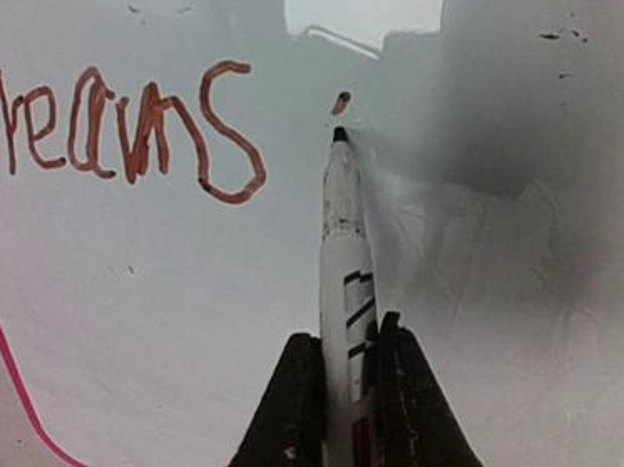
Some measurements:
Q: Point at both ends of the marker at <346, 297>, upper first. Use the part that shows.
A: <336, 128> and <356, 466>
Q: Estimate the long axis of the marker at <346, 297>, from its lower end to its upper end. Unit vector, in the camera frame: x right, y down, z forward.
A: x=0.01, y=-0.66, z=0.75
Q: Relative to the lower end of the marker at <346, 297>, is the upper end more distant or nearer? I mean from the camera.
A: more distant
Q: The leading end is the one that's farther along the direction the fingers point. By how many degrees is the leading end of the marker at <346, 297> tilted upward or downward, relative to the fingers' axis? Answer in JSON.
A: {"direction": "down", "degrees": 1}
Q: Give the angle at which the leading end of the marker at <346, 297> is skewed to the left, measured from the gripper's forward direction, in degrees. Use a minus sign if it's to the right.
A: 2
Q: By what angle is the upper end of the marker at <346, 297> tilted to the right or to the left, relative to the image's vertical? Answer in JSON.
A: {"direction": "left", "degrees": 3}
